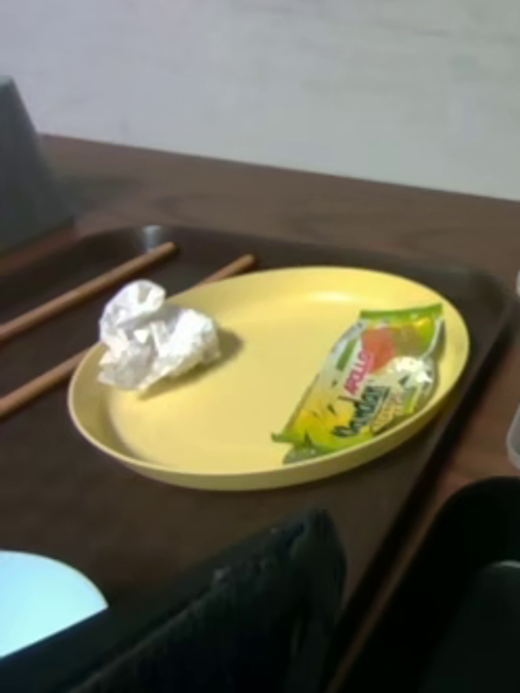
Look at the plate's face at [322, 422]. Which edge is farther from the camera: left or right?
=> The left edge
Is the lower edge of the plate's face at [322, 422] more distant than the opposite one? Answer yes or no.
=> No
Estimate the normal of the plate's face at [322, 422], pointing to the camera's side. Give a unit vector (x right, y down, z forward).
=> x=-0.26, y=-0.81, z=-0.53
